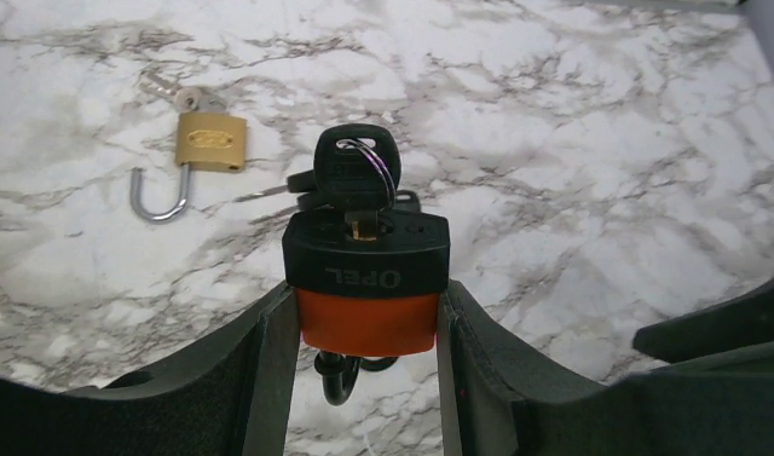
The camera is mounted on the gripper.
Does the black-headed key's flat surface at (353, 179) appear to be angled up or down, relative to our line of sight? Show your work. Normal (right, down, forward): [-0.04, 0.43, -0.90]
Result: Down.
